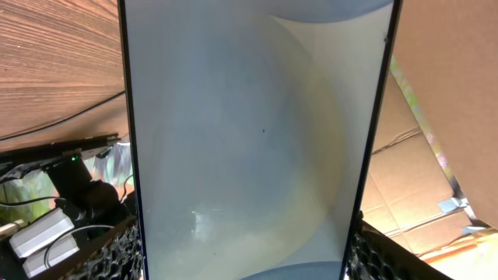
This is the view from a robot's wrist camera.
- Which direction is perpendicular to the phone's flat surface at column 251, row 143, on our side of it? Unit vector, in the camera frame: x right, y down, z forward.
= [0.01, 0.25, -0.97]
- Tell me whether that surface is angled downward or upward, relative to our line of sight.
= down
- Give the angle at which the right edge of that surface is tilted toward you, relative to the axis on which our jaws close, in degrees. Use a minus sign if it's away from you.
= -1
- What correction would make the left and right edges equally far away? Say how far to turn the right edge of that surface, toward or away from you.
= turn it toward me by 1°
